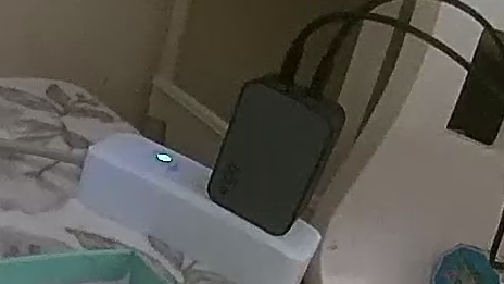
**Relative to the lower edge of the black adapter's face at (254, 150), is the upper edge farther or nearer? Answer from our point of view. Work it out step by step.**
Normal (right, down, forward): x=-0.25, y=0.24, z=-0.94
Result: nearer

